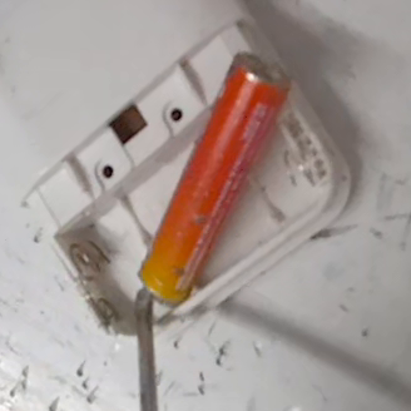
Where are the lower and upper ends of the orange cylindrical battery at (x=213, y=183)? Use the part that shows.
(x=159, y=299) and (x=268, y=62)
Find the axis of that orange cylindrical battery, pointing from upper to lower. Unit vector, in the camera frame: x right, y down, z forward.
[-0.42, 0.85, 0.33]
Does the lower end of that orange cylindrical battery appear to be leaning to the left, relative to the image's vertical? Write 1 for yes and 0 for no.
1
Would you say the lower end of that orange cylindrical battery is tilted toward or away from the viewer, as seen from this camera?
Away from the viewer.
